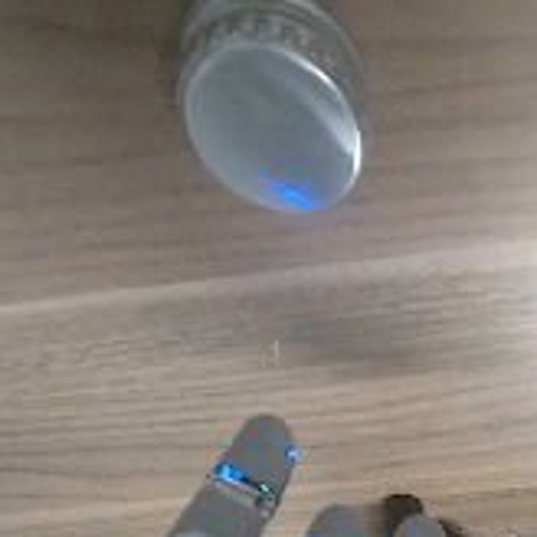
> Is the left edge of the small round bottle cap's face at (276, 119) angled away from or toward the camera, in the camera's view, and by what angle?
10 degrees away
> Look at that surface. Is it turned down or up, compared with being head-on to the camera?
Down
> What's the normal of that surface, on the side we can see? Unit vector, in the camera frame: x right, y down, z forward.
[-0.15, 0.64, -0.75]
